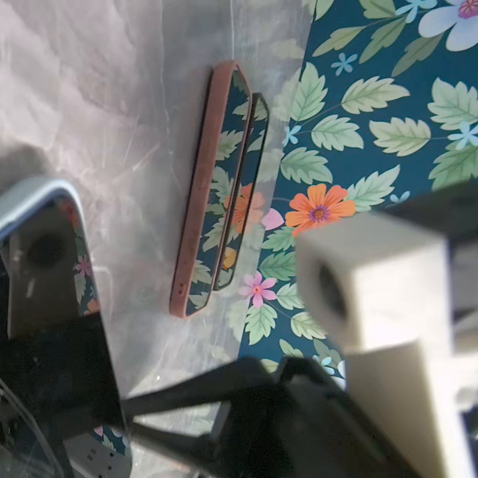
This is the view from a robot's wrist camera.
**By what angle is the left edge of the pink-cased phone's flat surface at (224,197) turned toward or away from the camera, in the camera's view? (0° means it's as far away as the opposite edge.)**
77° toward the camera.

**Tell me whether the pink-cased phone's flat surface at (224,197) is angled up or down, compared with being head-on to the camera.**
Down.

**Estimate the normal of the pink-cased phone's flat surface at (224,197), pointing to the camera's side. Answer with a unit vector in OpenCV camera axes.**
[0.97, 0.16, -0.17]

